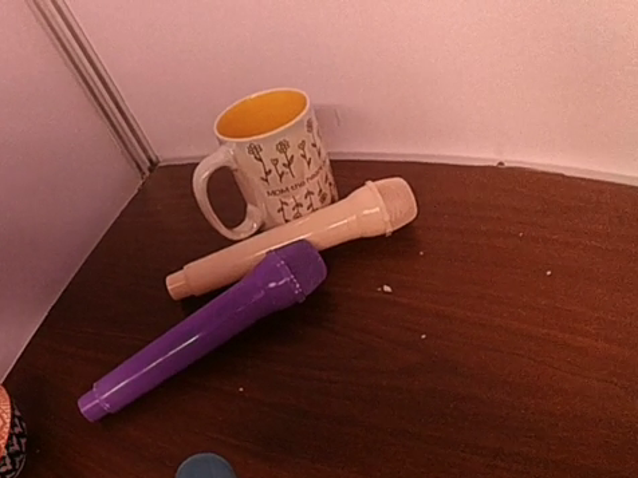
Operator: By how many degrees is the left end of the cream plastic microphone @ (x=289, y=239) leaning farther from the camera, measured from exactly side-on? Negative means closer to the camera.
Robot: 4
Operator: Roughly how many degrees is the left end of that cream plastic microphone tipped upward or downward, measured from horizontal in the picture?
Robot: 20° down
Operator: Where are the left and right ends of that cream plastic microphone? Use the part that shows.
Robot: (x=166, y=286) and (x=413, y=194)
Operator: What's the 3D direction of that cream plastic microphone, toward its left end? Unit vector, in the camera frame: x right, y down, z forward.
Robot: x=-0.94, y=0.35, z=0.01
